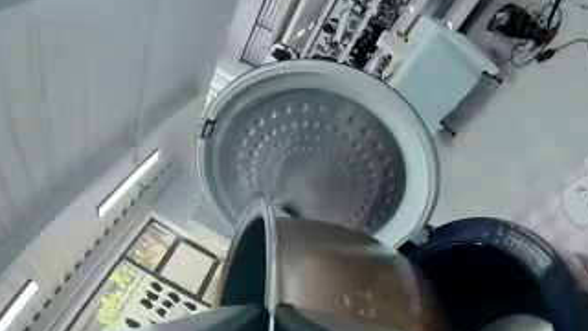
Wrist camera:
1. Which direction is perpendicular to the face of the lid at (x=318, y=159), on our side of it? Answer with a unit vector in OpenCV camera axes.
(-0.23, 0.49, -0.84)
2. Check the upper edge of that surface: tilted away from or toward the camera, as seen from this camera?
Toward the camera
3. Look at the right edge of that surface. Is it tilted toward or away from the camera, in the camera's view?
Toward the camera
